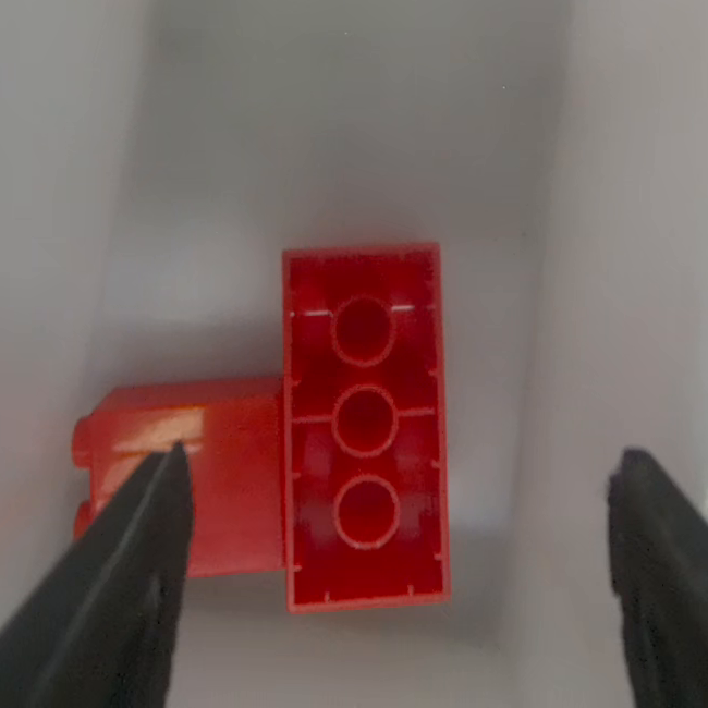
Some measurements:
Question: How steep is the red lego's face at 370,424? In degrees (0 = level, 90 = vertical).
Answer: 3 degrees

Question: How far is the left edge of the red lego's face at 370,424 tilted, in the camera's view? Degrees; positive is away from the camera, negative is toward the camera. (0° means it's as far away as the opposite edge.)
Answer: 1

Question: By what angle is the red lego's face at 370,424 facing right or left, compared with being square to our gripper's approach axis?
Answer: Right by 1 degree

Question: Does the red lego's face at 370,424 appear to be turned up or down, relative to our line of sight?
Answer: Down

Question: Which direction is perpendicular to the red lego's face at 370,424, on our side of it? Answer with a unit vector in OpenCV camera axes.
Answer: x=-0.04, y=0.25, z=-0.97

